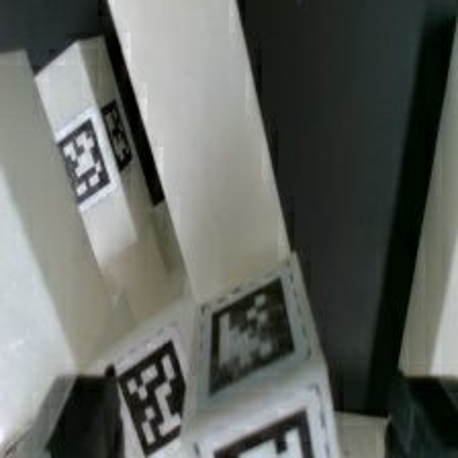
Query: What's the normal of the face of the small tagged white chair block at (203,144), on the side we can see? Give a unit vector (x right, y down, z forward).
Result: (-0.01, 0.32, -0.95)
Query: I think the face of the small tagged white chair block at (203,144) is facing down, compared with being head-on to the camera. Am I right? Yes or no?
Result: Yes.
